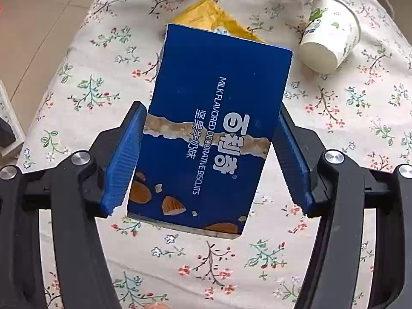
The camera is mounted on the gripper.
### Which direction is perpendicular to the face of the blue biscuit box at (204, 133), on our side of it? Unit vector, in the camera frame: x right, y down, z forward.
x=0.02, y=0.28, z=-0.96

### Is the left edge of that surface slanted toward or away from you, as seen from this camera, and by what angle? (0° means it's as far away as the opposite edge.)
Toward by 1 degree

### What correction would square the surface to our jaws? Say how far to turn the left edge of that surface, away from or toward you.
Turn it away from me by 1 degree

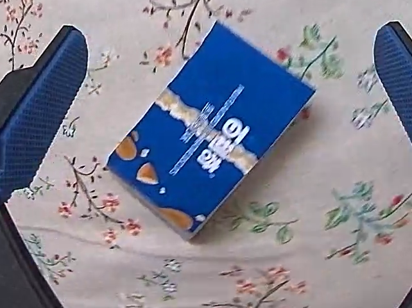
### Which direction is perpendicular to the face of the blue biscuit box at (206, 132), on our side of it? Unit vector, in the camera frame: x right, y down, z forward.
x=-0.30, y=0.19, z=-0.93

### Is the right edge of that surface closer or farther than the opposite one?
Closer

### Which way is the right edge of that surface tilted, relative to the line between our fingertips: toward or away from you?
Toward

